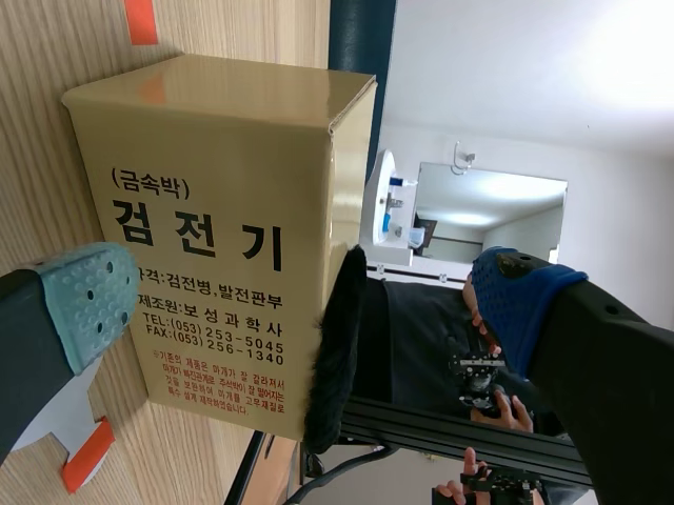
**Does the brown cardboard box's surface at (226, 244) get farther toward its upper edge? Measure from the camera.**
No

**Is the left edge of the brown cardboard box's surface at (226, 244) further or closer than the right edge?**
Further

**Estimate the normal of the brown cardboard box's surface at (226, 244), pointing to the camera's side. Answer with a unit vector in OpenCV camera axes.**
[-0.23, 0.52, -0.82]

